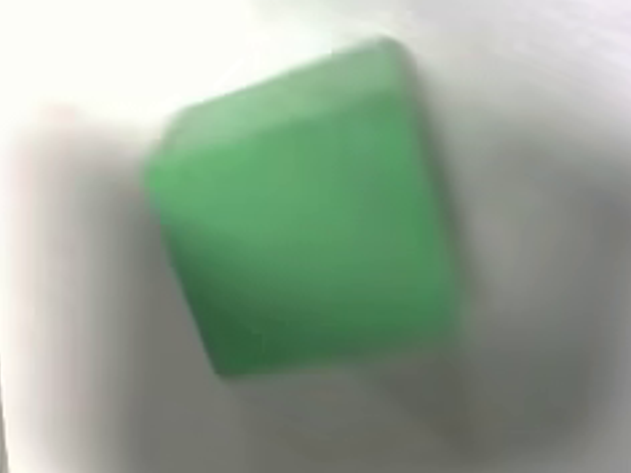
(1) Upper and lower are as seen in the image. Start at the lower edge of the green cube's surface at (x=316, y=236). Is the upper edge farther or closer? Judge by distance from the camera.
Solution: Closer.
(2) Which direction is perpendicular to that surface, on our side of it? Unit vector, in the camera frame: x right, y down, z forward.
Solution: x=-0.05, y=0.34, z=-0.94
